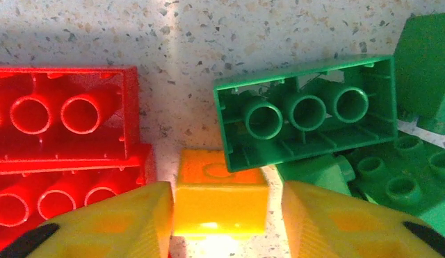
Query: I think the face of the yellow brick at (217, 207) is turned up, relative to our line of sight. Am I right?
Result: No
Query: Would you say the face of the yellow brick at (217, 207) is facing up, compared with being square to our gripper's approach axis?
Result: Yes
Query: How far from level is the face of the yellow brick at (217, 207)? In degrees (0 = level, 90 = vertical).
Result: 2 degrees
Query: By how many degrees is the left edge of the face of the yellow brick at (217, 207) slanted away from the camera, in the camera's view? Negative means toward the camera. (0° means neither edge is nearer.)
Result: -3
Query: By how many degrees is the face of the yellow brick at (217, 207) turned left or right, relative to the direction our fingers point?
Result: 4 degrees right
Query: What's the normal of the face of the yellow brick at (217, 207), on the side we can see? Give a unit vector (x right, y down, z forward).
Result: [0.06, 0.27, -0.96]
